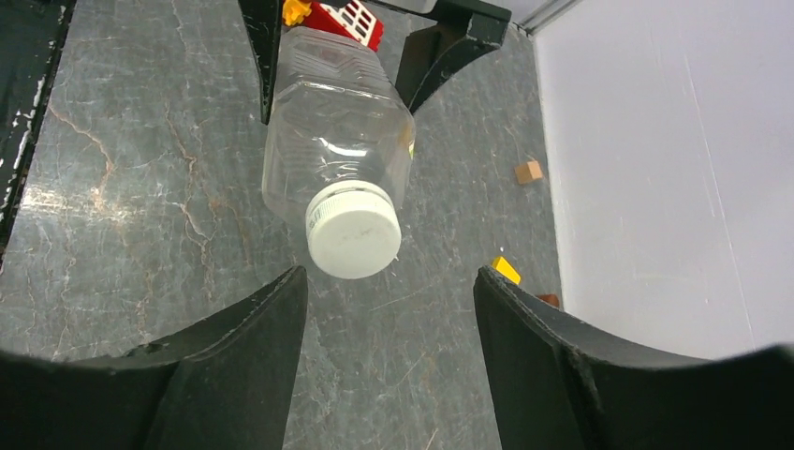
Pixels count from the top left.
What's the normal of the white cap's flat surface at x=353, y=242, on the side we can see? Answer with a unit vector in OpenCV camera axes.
x=0.23, y=0.57, z=-0.79
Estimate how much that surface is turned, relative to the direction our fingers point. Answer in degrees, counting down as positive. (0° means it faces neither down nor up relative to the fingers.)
-15
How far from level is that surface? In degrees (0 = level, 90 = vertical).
52°
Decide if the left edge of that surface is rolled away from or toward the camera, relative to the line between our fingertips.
toward
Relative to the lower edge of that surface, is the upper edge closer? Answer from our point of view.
yes
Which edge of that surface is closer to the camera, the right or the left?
left
